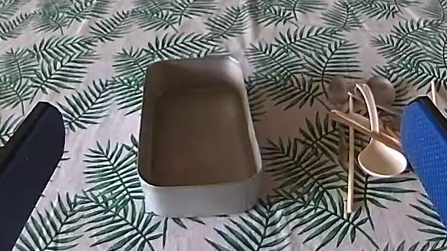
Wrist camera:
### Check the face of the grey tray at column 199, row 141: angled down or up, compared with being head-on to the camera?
up

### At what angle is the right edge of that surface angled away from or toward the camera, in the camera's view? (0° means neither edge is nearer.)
3° toward

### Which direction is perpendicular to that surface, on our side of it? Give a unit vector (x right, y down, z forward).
[-0.01, -0.70, -0.71]

